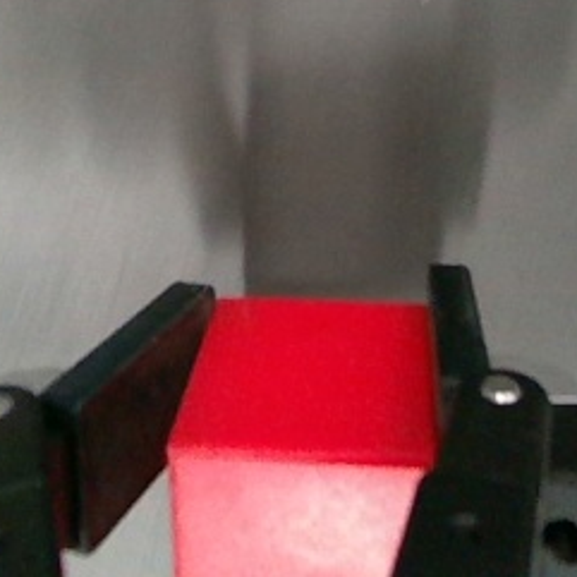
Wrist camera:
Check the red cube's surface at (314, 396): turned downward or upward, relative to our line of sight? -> upward
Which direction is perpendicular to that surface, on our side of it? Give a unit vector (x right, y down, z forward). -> (0.04, -0.82, -0.58)
